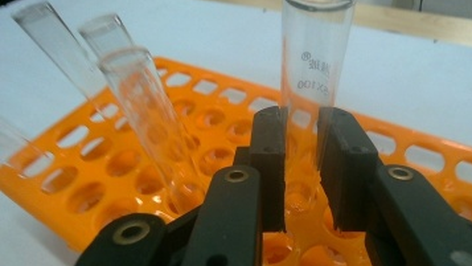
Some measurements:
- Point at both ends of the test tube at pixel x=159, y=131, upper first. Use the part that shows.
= x=120, y=49 and x=195, y=206
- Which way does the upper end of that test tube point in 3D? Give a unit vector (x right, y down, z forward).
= x=-0.13, y=-0.69, z=-0.72
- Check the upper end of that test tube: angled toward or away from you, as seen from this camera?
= Toward me.
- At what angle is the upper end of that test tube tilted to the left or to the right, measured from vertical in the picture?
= To the left by 26 deg.
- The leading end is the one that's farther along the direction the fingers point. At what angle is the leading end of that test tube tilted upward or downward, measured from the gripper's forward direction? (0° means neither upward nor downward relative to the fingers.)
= Downward by 60 deg.
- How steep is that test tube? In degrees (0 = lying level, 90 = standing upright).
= 87 deg.
